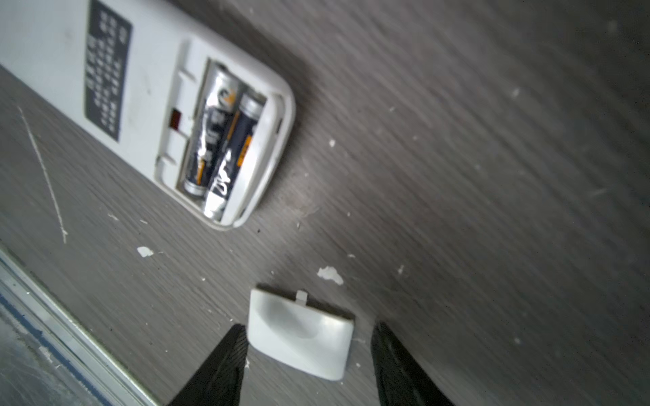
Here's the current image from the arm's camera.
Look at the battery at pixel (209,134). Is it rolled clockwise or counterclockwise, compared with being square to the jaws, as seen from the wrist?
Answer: CW
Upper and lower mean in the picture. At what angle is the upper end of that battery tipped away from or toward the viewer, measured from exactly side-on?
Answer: toward by 22 degrees
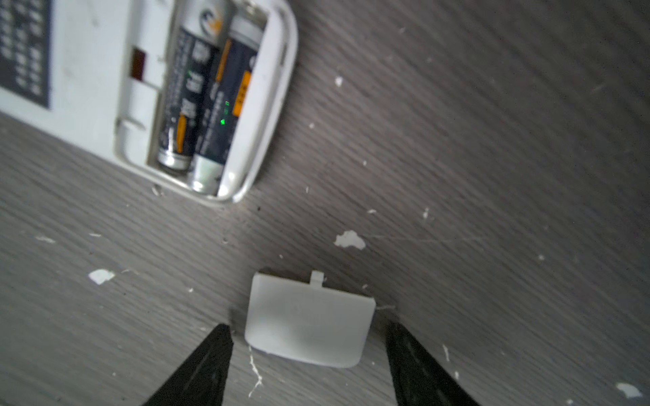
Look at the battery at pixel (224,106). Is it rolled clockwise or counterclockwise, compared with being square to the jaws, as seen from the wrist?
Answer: CW
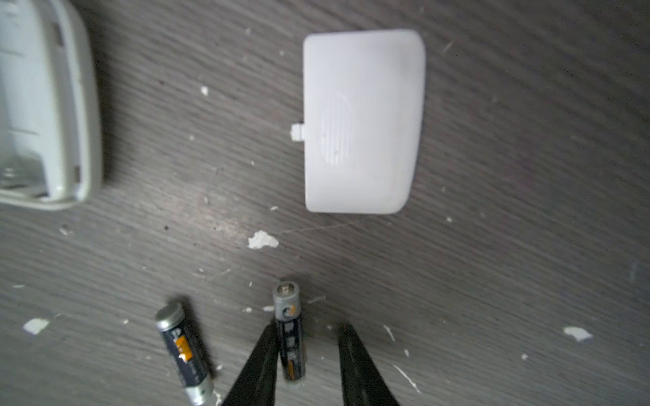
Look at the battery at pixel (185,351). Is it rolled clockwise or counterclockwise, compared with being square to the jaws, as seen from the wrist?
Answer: CCW
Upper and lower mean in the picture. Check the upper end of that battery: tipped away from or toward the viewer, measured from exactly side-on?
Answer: toward
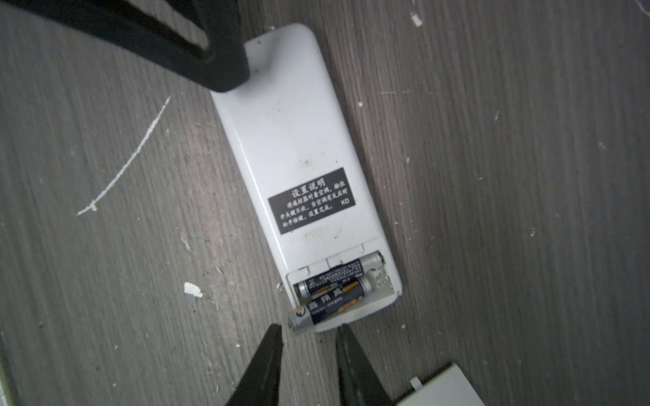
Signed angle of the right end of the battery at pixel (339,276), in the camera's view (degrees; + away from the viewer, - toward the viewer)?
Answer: 0
